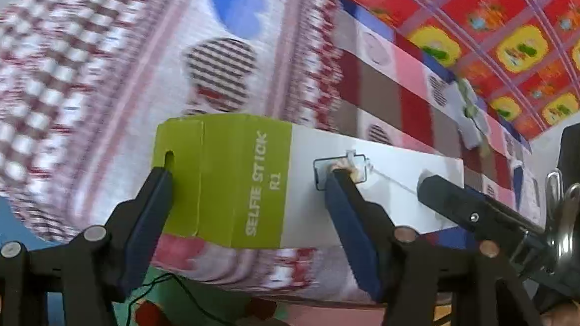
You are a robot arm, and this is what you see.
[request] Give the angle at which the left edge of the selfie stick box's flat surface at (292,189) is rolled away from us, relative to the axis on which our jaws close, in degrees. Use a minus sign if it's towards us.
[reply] -28
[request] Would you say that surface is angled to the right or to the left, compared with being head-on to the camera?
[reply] right
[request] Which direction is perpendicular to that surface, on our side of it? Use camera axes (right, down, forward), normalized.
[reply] x=0.60, y=-0.06, z=-0.80
